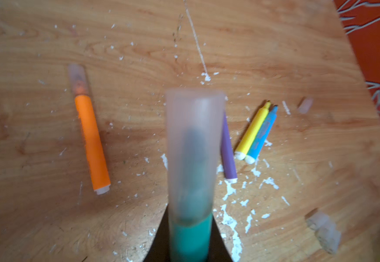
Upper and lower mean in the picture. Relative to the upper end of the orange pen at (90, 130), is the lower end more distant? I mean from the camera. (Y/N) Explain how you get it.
Ends: lower (105, 192); upper (74, 63)
Axis, upper to lower (right, down, forward): x=0.34, y=0.93, z=-0.11
Result: N
